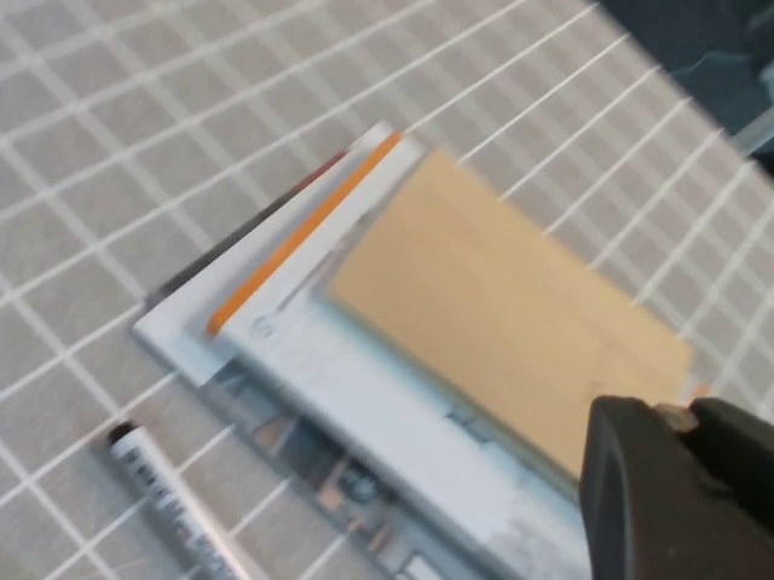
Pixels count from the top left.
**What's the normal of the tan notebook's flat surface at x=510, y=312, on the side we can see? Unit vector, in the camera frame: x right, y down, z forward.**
x=0.38, y=-0.45, z=-0.81

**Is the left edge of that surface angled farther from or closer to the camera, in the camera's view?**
closer

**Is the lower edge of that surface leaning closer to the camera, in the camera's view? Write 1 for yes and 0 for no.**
1

